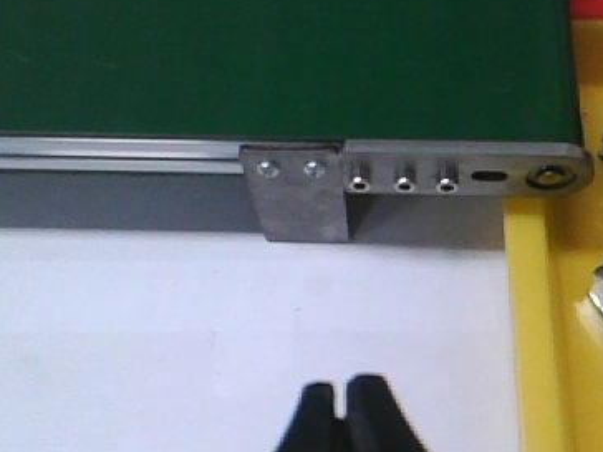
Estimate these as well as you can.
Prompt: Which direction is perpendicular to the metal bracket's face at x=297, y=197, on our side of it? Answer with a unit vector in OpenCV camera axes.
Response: x=-0.07, y=0.90, z=-0.44

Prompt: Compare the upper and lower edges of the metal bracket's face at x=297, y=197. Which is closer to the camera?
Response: upper

